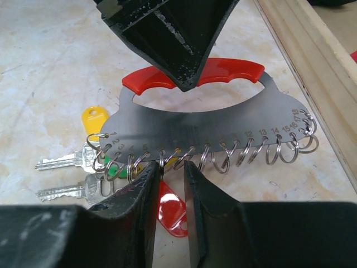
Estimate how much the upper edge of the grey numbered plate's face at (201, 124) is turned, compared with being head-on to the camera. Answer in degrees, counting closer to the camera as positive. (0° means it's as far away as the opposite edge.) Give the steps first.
Normal (right, down, forward): (0.01, -0.52, -0.85)
Result: -34

